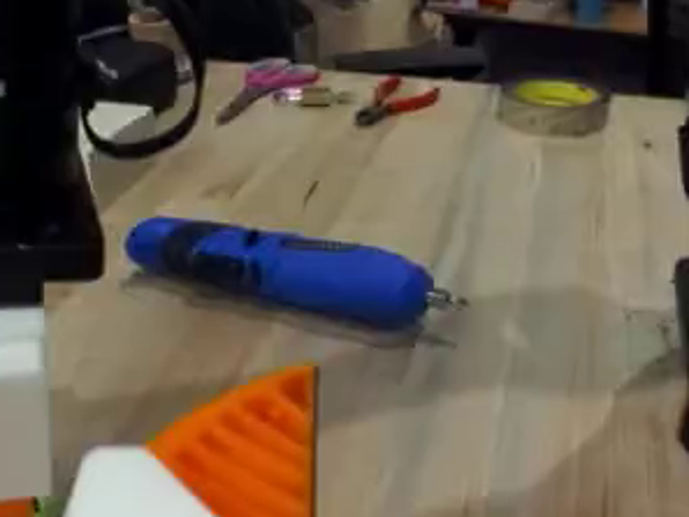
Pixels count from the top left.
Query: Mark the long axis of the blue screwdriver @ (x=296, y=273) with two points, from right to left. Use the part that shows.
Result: (x=464, y=307) and (x=127, y=238)
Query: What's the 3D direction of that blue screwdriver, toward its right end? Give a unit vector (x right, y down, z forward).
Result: x=0.93, y=0.18, z=-0.33
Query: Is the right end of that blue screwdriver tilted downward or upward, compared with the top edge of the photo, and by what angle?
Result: 12 degrees down
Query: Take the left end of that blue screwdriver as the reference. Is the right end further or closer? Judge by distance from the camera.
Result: closer
